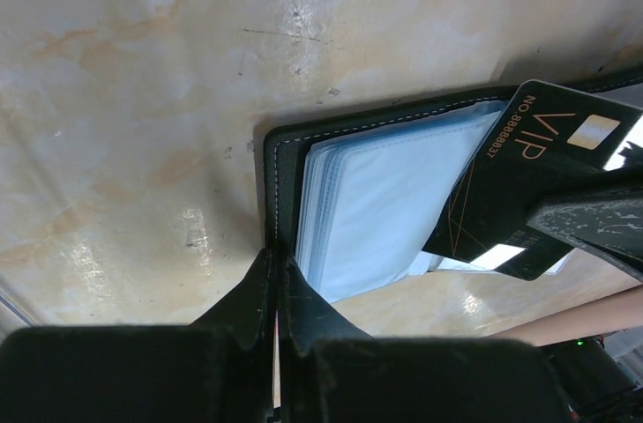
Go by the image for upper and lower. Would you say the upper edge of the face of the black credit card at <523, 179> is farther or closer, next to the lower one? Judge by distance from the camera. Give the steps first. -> Normal (right, down, forward): [-0.19, 0.66, -0.73]
Result: Closer
